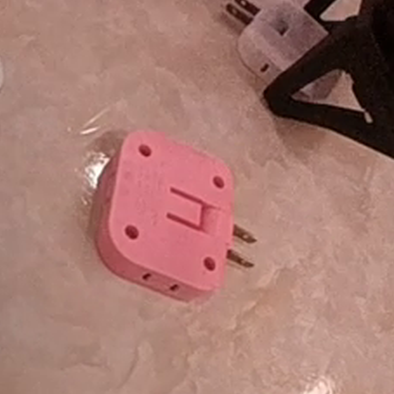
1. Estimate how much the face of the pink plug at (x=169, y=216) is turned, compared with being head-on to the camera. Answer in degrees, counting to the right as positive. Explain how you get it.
Normal (right, down, forward): x=0.47, y=-0.43, z=-0.77
Result: 29
